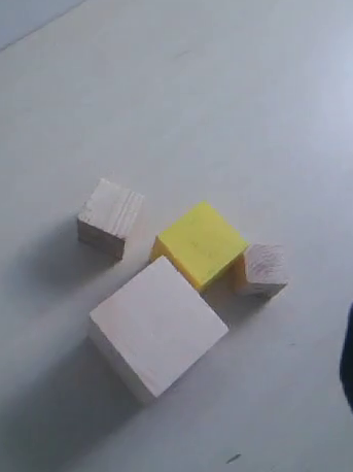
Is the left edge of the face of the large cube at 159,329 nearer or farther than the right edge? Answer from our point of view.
Nearer
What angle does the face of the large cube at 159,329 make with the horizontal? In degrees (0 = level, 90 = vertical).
1 degree
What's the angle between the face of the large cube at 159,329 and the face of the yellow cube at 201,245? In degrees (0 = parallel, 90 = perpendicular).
1 degree
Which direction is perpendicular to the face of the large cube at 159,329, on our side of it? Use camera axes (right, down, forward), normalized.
x=0.17, y=-0.37, z=-0.91
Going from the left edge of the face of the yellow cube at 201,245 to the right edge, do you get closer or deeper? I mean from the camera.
Deeper
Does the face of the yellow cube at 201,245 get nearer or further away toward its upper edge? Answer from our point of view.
Further away
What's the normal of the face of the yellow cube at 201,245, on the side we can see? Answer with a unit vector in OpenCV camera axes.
x=0.18, y=-0.38, z=-0.91
